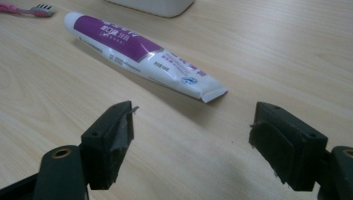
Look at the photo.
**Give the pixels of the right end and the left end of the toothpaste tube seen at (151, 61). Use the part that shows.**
(223, 98) and (65, 17)

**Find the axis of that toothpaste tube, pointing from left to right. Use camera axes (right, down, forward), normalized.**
(0.81, 0.46, -0.37)

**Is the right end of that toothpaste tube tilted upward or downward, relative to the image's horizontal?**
down

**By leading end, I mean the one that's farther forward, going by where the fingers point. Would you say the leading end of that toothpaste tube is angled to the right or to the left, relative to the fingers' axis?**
left

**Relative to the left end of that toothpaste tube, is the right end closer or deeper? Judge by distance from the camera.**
closer

